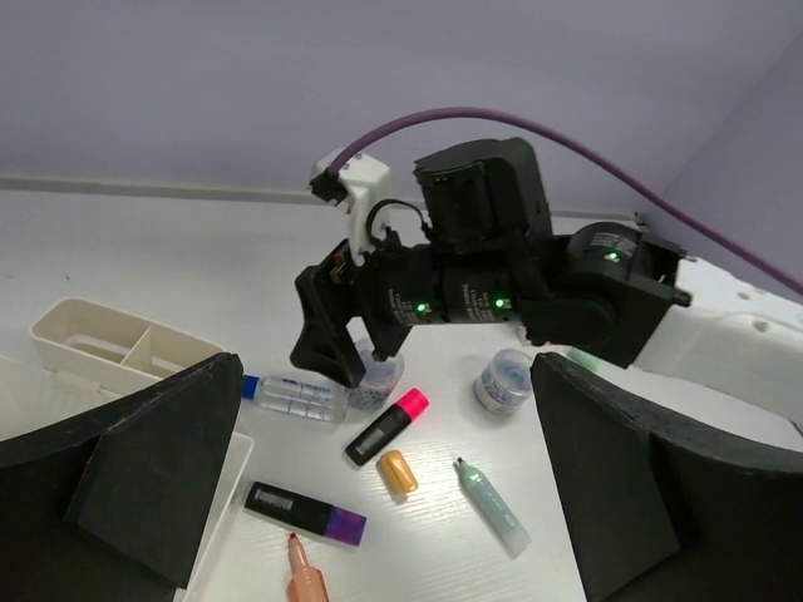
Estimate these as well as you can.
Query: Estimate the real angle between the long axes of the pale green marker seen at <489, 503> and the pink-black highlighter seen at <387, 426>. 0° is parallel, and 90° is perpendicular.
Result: 79 degrees
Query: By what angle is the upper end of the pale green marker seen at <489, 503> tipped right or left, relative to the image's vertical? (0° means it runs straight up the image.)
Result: 37 degrees left
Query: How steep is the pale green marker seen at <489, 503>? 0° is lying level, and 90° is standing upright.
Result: 2 degrees
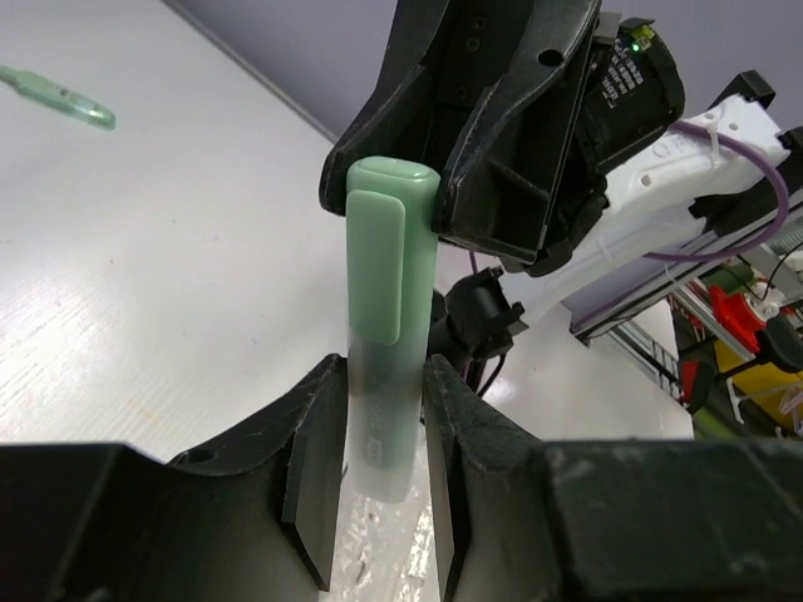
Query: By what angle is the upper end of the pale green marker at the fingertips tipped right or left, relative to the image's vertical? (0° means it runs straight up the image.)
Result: 3 degrees right
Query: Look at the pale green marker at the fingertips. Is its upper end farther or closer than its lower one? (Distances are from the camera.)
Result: Closer
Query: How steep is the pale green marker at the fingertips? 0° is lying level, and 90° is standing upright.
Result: 54 degrees
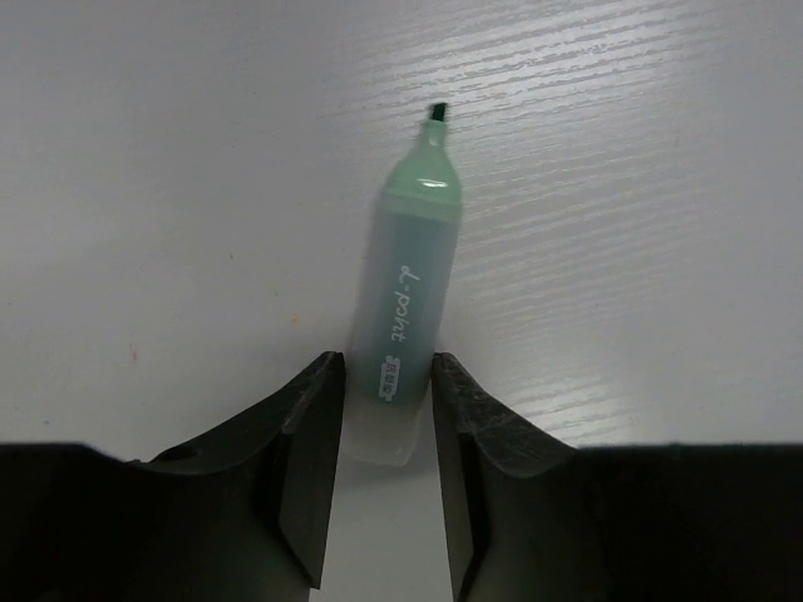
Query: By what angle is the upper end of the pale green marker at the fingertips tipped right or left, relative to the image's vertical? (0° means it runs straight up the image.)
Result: 11 degrees right
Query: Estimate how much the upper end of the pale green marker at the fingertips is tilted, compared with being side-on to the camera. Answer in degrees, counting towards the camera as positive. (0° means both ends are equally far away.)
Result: 6
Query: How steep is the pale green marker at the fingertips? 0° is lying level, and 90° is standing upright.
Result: 1 degree
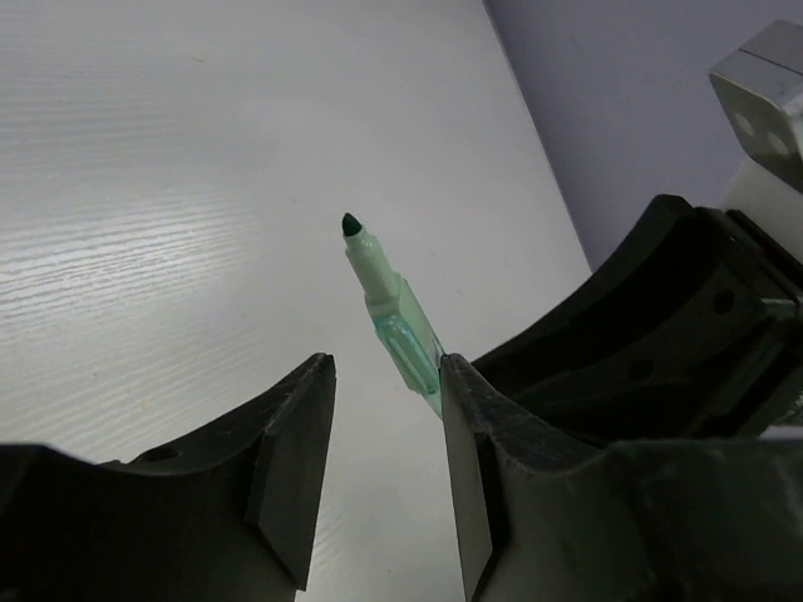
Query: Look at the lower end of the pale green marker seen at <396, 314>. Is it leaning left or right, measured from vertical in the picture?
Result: Right
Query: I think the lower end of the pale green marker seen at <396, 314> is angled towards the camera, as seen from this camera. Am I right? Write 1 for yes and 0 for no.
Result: 0
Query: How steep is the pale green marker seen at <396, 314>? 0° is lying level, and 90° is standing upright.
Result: 16 degrees
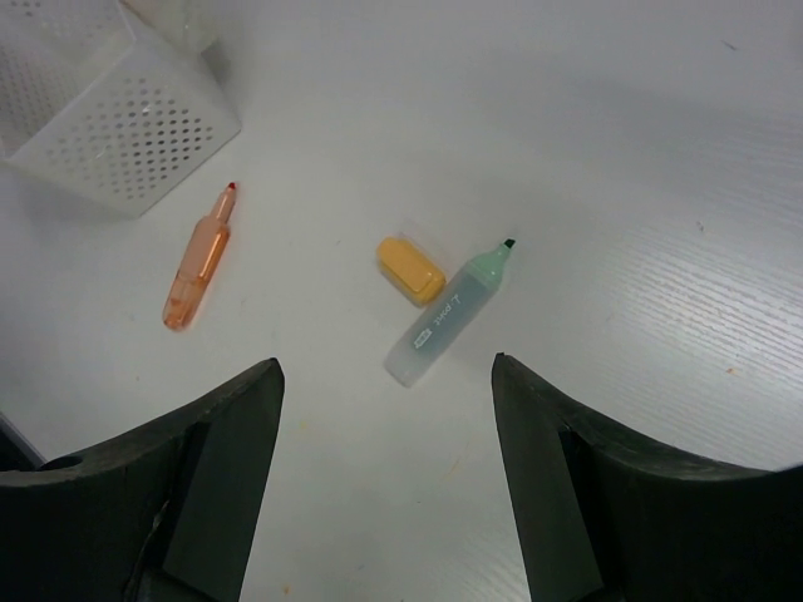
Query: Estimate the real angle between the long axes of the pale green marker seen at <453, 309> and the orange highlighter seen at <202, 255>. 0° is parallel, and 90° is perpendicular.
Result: 21 degrees
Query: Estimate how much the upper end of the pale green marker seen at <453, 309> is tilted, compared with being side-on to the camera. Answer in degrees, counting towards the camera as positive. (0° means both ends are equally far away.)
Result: 1
